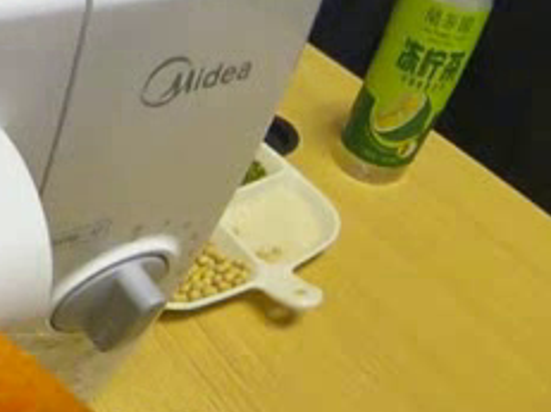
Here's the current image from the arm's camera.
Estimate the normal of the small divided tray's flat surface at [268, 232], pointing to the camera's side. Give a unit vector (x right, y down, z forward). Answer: x=0.39, y=-0.63, z=-0.67
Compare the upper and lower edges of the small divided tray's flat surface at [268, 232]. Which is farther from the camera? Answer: the upper edge
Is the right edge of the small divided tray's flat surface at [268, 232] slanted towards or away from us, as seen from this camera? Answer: away from us
